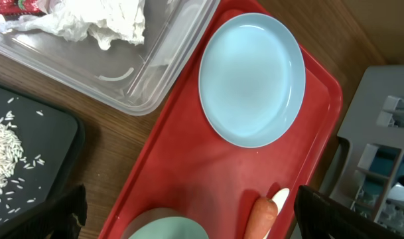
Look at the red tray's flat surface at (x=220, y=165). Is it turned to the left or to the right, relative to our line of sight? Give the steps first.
Normal (right, down, forward): (0.44, 0.13, -0.89)
Result: to the right

